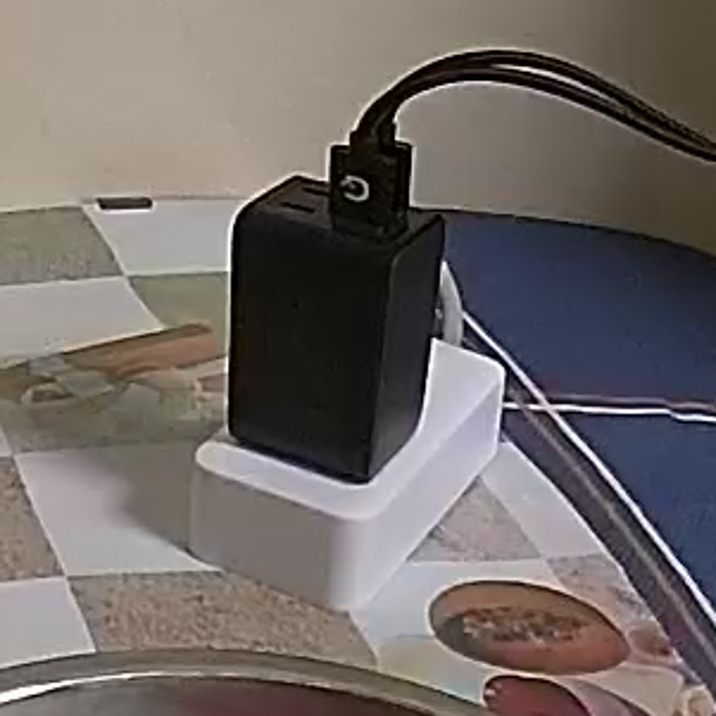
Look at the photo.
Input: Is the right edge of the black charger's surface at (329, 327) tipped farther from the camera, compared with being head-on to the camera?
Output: No
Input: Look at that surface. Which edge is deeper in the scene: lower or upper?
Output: The lower edge
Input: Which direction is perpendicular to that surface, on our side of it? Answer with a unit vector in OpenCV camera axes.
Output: x=-0.34, y=0.38, z=-0.86
